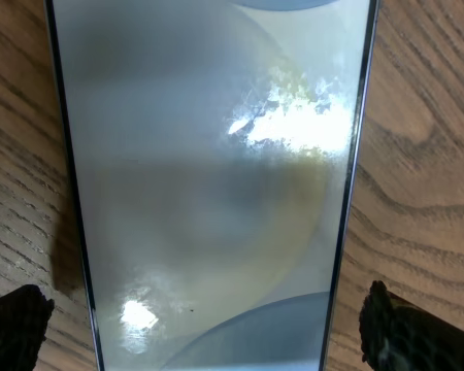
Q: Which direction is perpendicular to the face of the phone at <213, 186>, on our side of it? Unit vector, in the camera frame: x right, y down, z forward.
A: (0.13, 0.33, -0.93)
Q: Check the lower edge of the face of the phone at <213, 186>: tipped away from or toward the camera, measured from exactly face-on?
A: Away
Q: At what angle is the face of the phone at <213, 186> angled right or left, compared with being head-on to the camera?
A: Right by 5 degrees
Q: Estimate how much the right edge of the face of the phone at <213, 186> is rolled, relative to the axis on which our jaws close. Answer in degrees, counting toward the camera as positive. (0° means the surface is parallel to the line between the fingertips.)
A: -4
